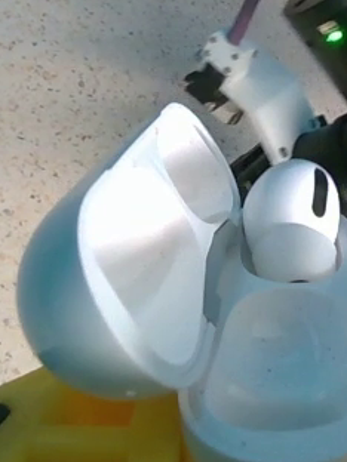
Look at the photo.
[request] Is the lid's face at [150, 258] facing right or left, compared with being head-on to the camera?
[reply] Right
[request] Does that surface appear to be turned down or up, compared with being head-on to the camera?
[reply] Up
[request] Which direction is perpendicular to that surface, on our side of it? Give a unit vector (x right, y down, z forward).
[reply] x=0.80, y=-0.41, z=-0.45
